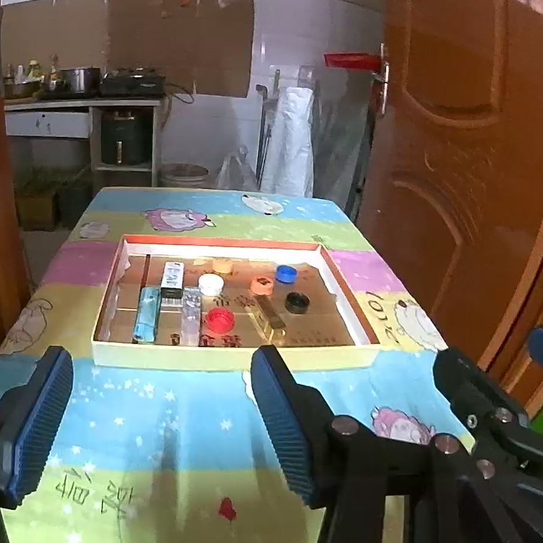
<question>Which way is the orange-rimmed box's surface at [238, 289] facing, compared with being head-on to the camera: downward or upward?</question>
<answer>Up</answer>
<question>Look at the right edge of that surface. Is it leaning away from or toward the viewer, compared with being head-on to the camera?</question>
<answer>Away</answer>
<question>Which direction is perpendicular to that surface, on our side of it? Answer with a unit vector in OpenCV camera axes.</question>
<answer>[0.17, -0.84, -0.51]</answer>
